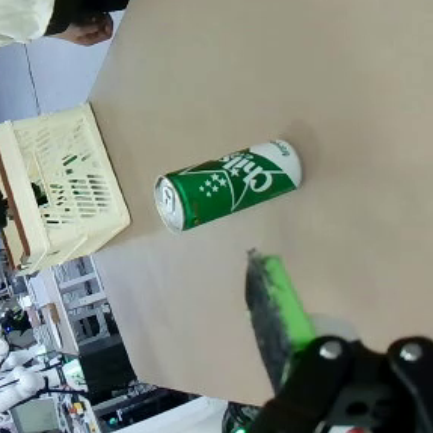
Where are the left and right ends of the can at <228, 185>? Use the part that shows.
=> <158, 211> and <298, 158>
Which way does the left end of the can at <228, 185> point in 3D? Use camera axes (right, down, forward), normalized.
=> (-0.82, 0.32, -0.47)
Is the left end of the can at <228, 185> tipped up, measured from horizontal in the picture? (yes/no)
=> no
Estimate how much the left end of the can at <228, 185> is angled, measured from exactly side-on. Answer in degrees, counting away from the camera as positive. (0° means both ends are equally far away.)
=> -31
